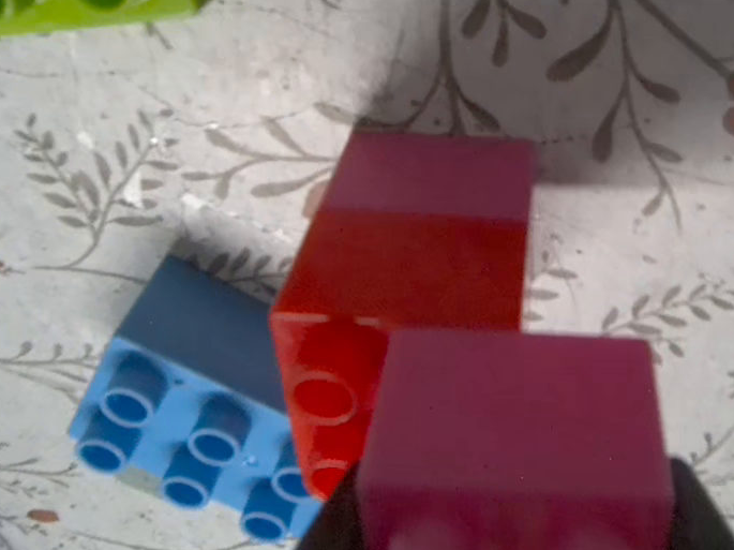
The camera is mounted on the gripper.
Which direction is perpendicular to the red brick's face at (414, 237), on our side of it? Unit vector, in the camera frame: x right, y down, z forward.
[-0.09, -0.63, -0.77]
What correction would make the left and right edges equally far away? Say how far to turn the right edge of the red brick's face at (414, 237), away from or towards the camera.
turn it 4 degrees away from the camera
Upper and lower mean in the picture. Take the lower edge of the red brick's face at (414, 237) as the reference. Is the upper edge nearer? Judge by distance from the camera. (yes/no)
no
